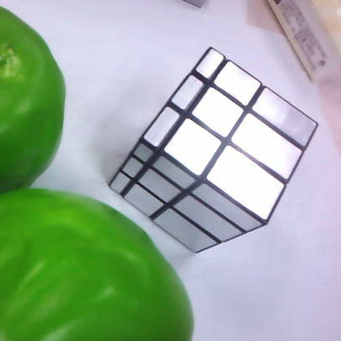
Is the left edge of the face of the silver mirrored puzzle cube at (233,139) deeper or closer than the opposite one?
Closer
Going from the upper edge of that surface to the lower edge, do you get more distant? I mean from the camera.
Nope
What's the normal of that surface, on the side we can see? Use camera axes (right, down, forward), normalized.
(0.36, -0.37, -0.86)
